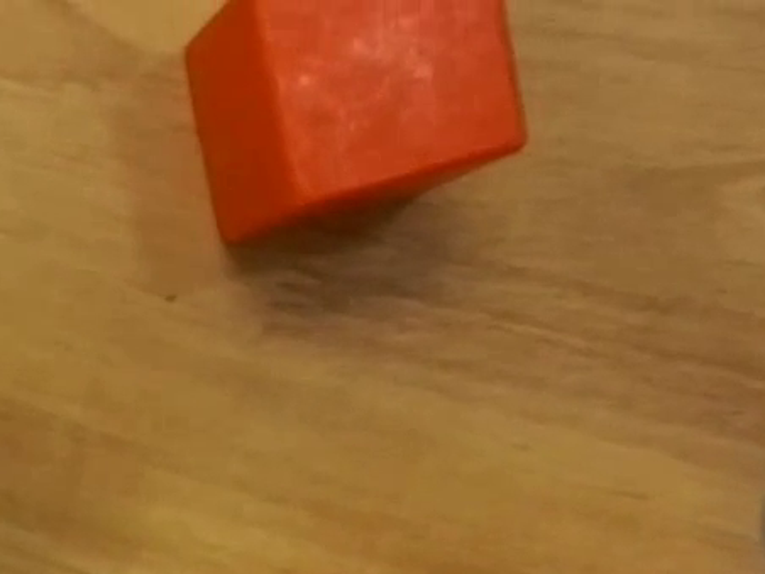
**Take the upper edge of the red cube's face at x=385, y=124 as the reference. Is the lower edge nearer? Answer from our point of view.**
yes

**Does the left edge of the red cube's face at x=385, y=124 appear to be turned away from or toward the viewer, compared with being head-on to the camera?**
toward

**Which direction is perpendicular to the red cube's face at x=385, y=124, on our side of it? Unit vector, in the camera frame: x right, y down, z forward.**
(0.40, -0.10, -0.91)

